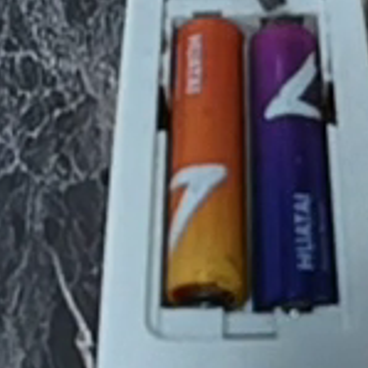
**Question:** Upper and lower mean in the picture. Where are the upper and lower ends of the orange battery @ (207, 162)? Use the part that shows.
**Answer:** (211, 18) and (204, 307)

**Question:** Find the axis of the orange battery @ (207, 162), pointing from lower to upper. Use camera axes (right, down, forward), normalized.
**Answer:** x=0.04, y=-0.86, z=0.51

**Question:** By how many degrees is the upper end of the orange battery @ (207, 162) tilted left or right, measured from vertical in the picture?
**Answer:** right by 1 degree

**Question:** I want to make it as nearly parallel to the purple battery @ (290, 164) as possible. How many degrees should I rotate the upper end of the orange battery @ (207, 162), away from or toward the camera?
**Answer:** turn it toward the camera by 1 degree

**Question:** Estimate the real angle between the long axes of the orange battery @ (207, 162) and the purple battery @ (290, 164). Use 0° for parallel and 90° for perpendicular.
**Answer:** 1 degree

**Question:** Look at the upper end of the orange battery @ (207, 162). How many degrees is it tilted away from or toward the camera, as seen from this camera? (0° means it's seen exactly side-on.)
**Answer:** away by 33 degrees

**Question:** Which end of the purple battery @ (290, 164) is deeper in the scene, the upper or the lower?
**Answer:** upper

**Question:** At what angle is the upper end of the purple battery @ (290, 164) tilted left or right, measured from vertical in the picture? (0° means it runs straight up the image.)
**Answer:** left by 3 degrees

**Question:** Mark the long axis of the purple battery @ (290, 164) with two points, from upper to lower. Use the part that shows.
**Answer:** (281, 20) and (298, 308)

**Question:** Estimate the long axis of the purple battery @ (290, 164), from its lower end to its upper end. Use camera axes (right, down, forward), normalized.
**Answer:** x=0.02, y=-0.87, z=0.50

